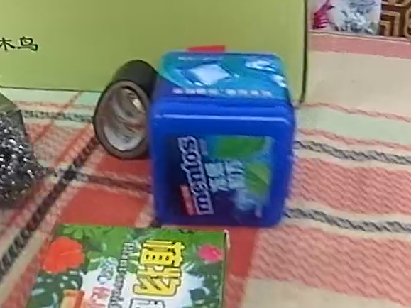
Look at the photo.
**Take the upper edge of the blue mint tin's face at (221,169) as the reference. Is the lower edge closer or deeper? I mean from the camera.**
Deeper.

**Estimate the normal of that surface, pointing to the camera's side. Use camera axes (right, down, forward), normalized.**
x=-0.02, y=0.55, z=-0.84

